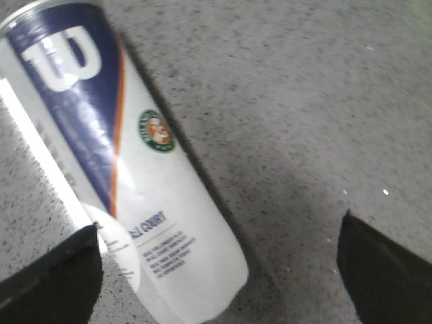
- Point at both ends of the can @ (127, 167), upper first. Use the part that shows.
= (28, 4) and (216, 316)
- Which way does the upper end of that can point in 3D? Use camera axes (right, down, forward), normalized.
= [-0.49, -0.86, -0.13]
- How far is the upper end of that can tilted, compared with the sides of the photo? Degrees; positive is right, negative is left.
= -31
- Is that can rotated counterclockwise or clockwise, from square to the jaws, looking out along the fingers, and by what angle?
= counterclockwise by 29°
